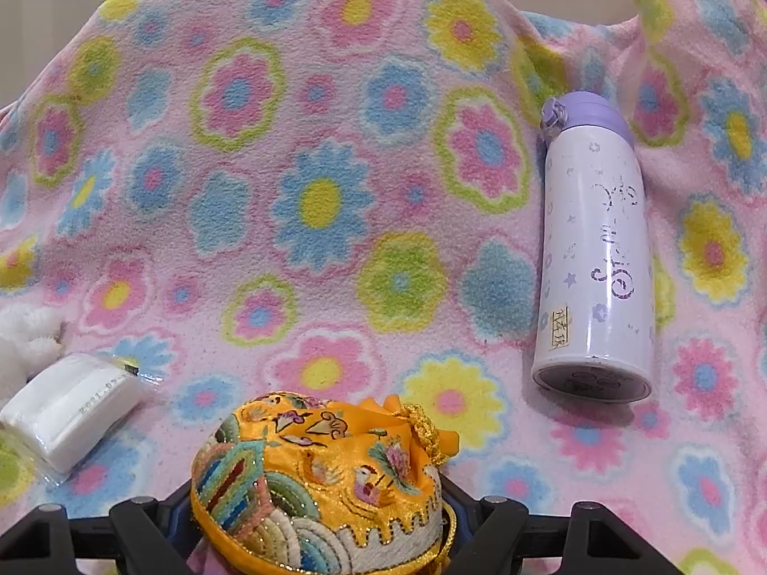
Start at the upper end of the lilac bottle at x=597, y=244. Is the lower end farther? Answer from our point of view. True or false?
false
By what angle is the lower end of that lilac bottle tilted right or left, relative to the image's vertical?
right by 3°
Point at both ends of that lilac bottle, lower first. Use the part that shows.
x=592, y=400 and x=577, y=91
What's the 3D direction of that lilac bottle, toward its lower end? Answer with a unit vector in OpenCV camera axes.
x=-0.21, y=0.88, z=-0.43
